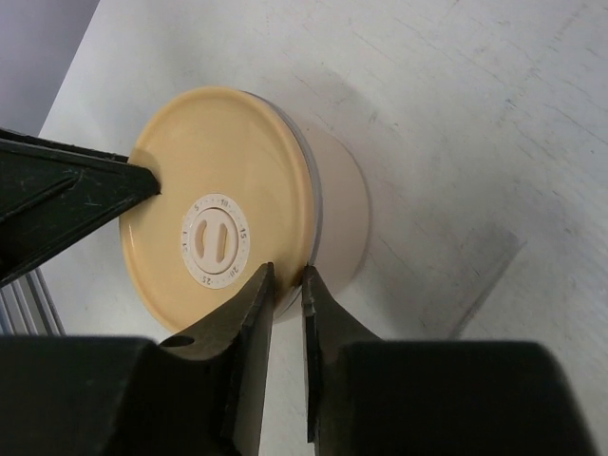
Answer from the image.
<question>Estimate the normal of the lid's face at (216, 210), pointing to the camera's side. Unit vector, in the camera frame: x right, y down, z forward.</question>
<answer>x=-0.50, y=0.02, z=-0.86</answer>
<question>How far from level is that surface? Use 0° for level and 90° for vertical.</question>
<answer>5 degrees</answer>
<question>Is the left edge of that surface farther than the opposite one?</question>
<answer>yes</answer>
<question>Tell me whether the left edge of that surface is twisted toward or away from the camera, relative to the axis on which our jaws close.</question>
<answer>away</answer>
